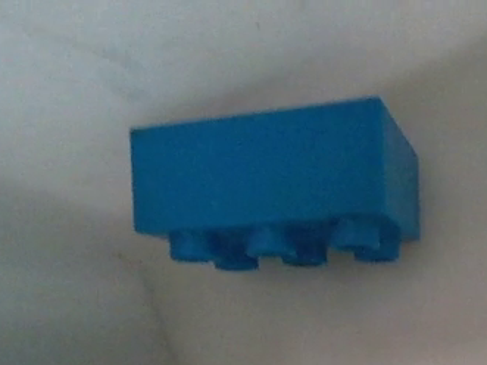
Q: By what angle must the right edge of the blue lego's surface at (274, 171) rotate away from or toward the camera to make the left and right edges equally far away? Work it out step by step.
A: Normal (right, down, forward): (-0.40, -0.20, -0.89)
Result: turn it 22° away from the camera
